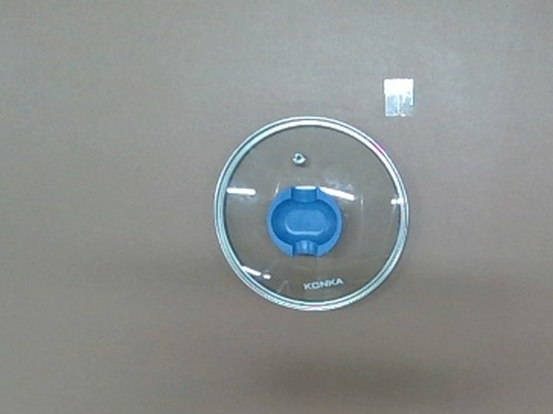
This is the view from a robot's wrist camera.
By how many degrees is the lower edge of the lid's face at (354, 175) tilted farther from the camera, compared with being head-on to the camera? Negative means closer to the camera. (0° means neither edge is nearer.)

1

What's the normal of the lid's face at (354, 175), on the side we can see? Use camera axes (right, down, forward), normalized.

[-0.15, 0.07, -0.99]

